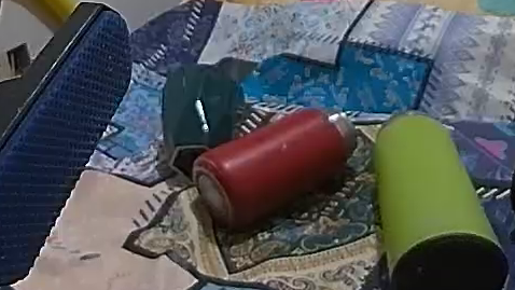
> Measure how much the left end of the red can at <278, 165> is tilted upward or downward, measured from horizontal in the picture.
28 degrees down
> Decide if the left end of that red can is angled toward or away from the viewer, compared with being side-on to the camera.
toward
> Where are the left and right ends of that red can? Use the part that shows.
<203, 203> and <352, 124>
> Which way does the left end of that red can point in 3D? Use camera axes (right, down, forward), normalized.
x=-0.80, y=0.42, z=-0.43
